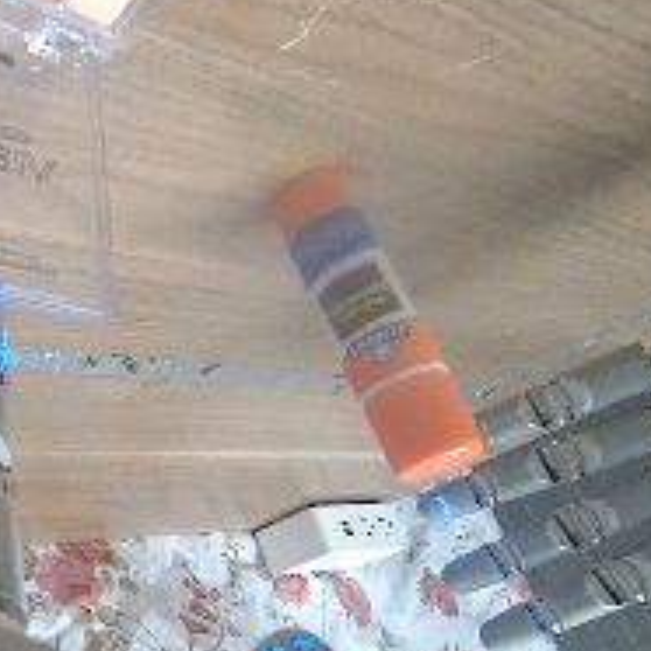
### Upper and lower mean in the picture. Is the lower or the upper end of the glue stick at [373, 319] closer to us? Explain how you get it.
Ends: upper [298, 176]; lower [452, 472]
Axis, lower to upper (right, down, forward): [-0.41, -0.85, 0.33]
Result: Lower.

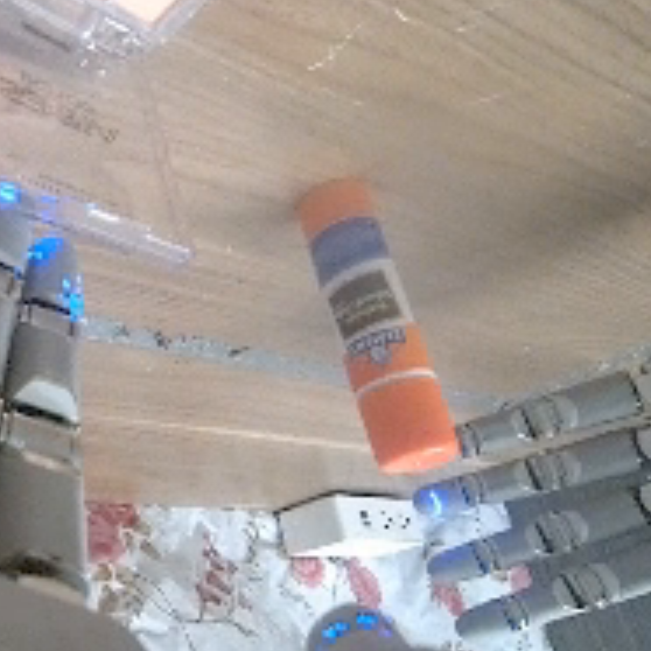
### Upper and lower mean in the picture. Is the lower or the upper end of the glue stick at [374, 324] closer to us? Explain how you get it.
Ends: upper [328, 181]; lower [422, 471]
Axis, lower to upper (right, down, forward): [-0.27, -0.90, 0.34]
Result: Lower.

